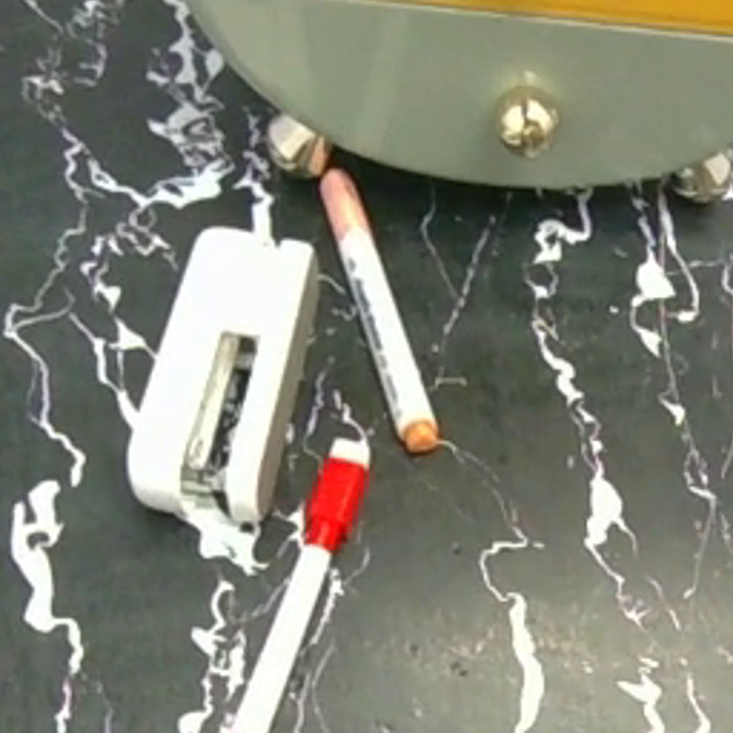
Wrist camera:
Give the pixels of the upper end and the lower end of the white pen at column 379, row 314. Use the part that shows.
column 331, row 167 and column 425, row 452

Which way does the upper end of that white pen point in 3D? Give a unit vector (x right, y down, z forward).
x=-0.22, y=-0.77, z=0.60

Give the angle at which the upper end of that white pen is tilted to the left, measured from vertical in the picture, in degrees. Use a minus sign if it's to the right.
18

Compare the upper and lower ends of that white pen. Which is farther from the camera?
The upper end

